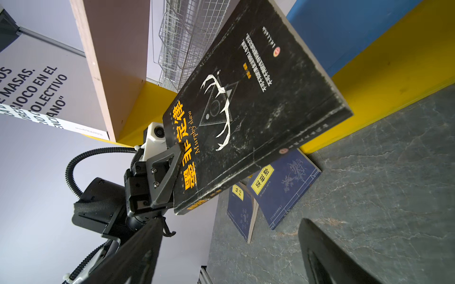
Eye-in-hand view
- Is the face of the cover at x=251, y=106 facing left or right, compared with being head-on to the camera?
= Left
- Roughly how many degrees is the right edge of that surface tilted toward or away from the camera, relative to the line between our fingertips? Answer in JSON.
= {"direction": "toward", "degrees": 49}
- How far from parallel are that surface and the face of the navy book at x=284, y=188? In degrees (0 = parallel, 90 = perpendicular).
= 10 deg
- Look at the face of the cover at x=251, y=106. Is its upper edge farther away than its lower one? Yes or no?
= Yes
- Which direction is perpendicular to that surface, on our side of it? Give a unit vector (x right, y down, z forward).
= (-0.76, -0.12, -0.64)
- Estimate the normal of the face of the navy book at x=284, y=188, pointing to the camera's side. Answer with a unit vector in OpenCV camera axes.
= (-0.86, -0.13, -0.50)
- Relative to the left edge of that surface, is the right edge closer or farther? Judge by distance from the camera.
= Closer
